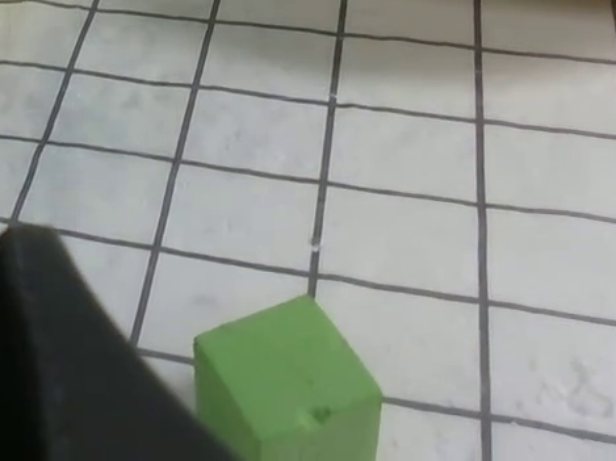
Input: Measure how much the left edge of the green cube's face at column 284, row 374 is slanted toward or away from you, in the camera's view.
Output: Toward by 4 degrees
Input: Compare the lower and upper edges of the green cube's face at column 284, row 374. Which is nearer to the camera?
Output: Lower
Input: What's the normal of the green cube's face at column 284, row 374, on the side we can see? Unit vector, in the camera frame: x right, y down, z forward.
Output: [0.06, -0.66, -0.75]
